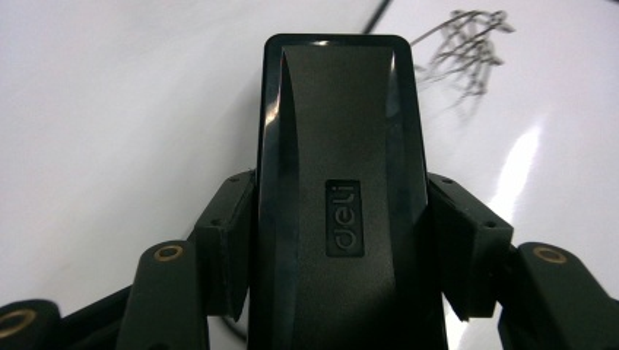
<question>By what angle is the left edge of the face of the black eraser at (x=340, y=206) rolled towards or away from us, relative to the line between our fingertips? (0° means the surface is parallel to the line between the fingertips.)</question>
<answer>0°</answer>
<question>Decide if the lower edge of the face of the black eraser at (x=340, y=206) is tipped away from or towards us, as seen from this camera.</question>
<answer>towards</answer>
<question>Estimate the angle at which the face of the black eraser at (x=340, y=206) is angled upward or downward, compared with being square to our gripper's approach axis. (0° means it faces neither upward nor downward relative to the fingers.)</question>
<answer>up by 36°</answer>
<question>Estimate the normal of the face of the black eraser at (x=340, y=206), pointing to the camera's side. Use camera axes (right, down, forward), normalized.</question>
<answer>(0.00, -0.32, -0.95)</answer>
